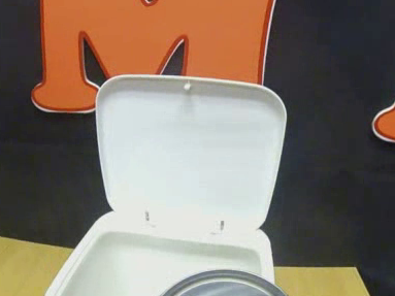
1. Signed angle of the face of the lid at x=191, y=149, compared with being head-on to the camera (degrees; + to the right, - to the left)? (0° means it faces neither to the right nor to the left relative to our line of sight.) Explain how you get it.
Normal (right, down, forward): [-0.13, 0.45, -0.88]
Result: -10
